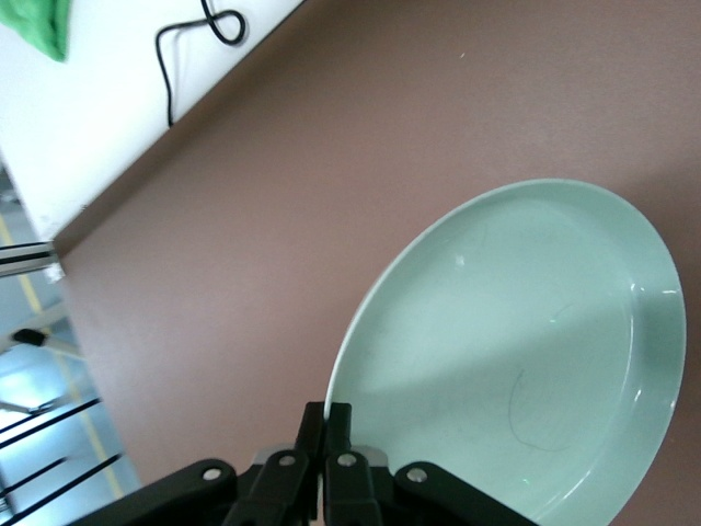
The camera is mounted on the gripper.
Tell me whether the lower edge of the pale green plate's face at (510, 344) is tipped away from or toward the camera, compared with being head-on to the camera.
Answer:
Away from the camera.
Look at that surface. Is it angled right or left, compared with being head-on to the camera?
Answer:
Right.
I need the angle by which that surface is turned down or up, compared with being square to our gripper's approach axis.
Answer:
Down by 11°.
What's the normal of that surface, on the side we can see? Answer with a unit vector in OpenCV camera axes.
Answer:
[0.33, 0.24, -0.91]
